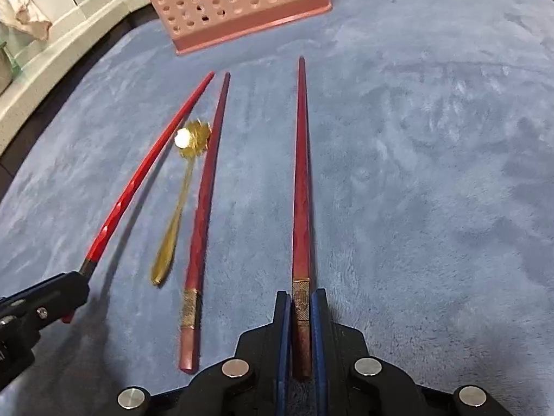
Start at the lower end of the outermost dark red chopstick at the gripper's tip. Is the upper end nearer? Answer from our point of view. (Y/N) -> N
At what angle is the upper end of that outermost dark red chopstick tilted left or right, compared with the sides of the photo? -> 0 deg
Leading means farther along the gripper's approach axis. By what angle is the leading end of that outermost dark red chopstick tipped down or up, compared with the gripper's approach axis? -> up by 37 deg
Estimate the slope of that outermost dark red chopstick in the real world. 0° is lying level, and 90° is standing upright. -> 4 deg
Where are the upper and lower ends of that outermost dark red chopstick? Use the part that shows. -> x=302, y=56 and x=301, y=379
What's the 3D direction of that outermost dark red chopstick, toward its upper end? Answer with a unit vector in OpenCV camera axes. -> x=0.05, y=-0.76, z=0.64
